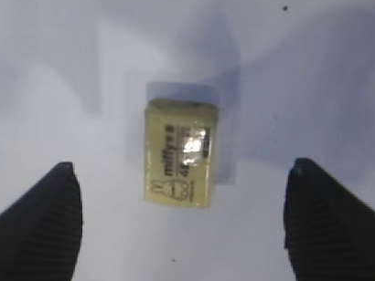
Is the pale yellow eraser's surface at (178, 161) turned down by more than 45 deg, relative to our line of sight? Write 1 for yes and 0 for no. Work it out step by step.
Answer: Normal (right, down, forward): [-0.15, 0.45, -0.88]
Result: 0
